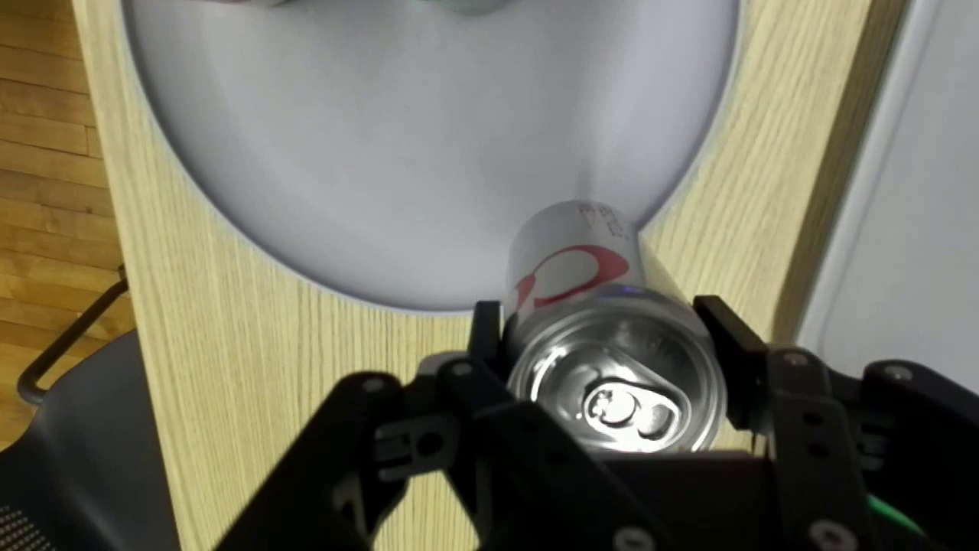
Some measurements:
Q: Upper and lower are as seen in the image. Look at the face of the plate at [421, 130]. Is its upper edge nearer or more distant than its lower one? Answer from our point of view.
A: nearer
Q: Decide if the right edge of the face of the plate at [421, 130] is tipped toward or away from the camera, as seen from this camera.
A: toward
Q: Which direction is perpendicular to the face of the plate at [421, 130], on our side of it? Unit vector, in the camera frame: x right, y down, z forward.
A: (-0.08, 0.38, -0.92)
